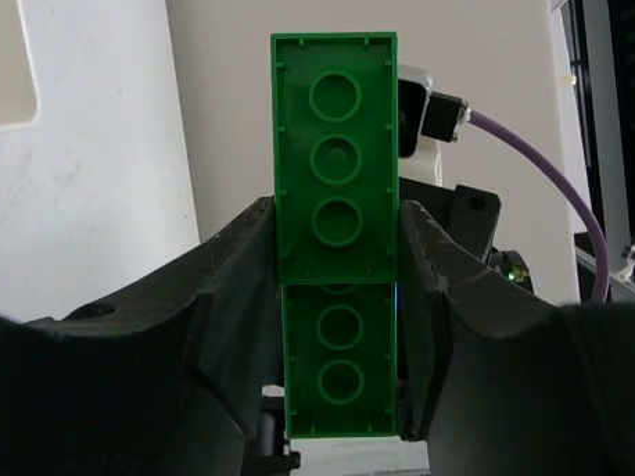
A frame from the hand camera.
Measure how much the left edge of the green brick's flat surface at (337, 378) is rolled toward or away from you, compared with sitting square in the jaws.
3 degrees toward
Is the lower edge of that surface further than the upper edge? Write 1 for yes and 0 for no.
1
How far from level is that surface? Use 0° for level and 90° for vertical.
87 degrees
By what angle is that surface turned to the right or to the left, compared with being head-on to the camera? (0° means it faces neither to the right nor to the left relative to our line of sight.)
0 degrees
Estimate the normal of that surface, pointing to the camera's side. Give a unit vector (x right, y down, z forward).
[-0.04, 0.19, -0.98]
